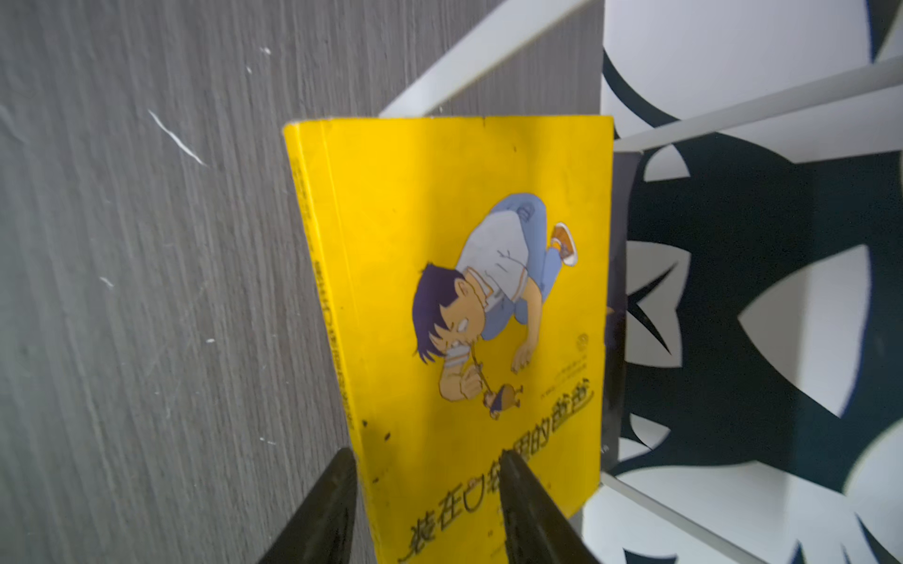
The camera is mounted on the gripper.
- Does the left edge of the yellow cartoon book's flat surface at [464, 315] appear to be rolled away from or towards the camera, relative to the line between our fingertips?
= Towards.
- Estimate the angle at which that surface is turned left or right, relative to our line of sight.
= 37° right.
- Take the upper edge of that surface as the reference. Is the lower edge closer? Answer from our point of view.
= No.
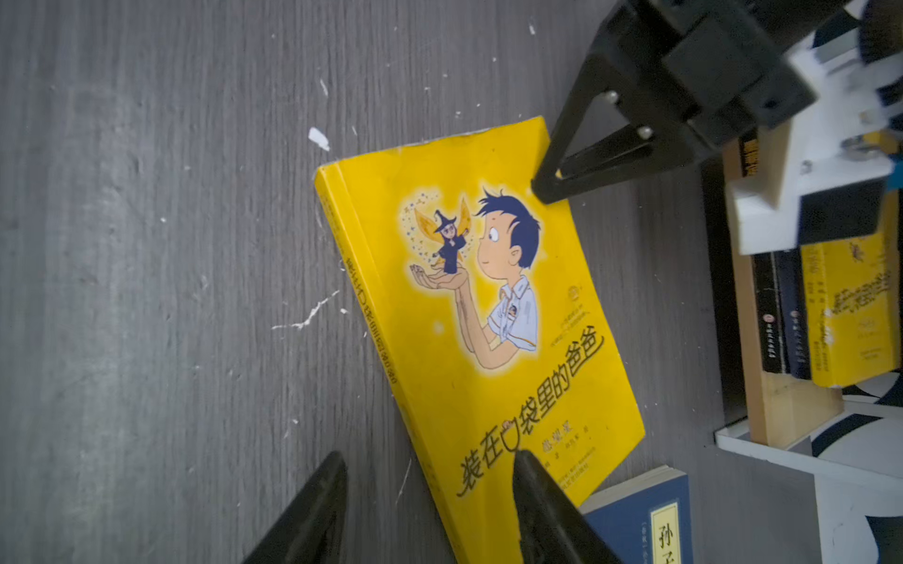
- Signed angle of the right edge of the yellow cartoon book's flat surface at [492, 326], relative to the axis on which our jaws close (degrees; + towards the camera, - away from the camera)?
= -26
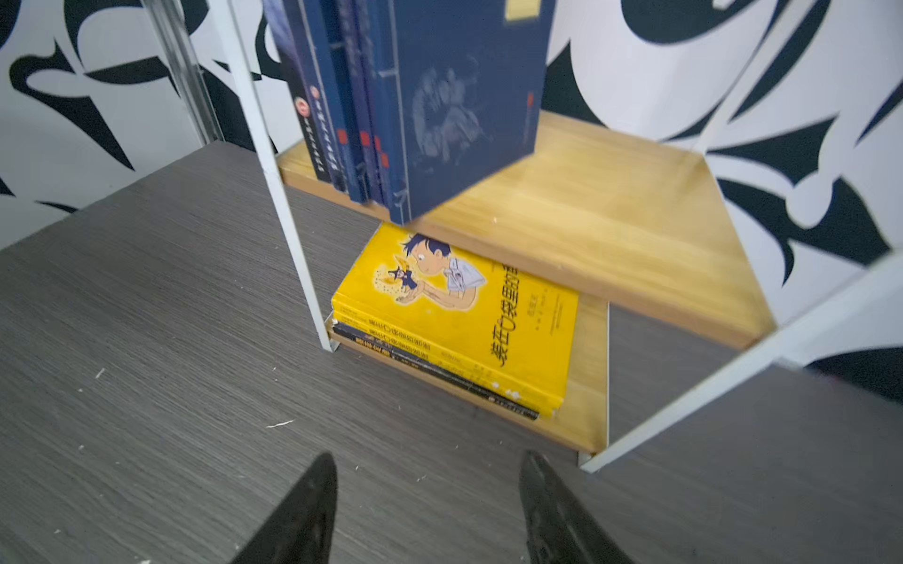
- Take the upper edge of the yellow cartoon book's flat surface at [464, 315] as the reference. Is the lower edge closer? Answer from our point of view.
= Yes.
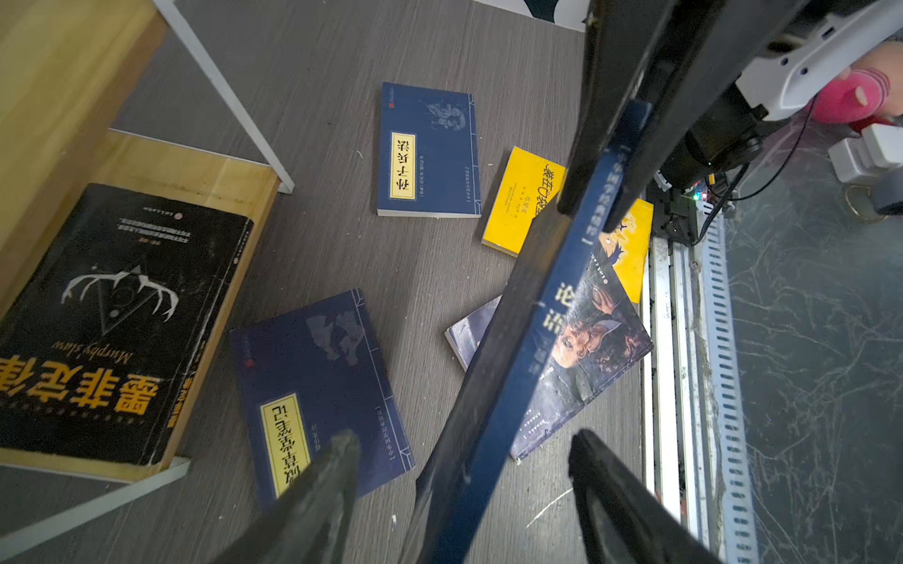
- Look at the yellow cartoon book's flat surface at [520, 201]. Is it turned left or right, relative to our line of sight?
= Right.
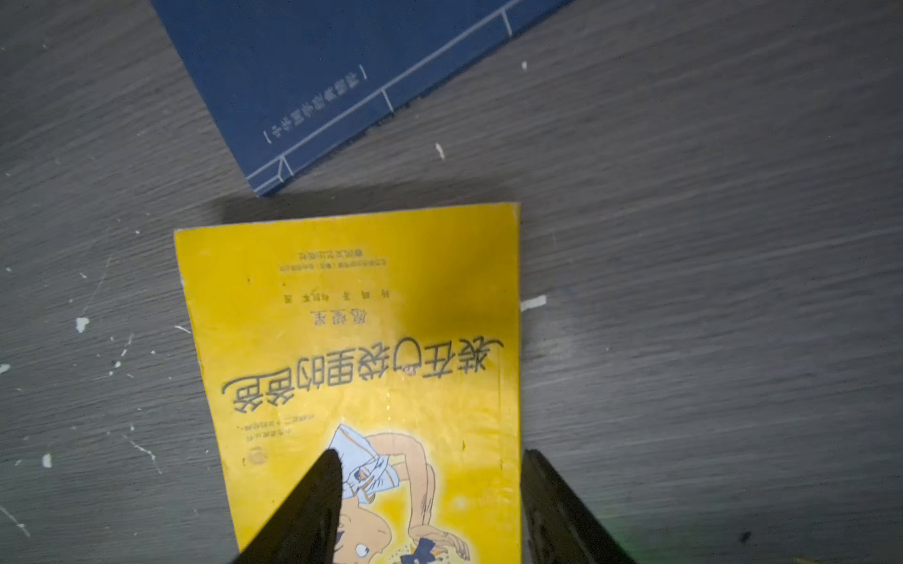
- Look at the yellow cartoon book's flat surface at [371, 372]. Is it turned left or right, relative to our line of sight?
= Left.
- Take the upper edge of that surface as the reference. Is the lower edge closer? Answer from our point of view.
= No.
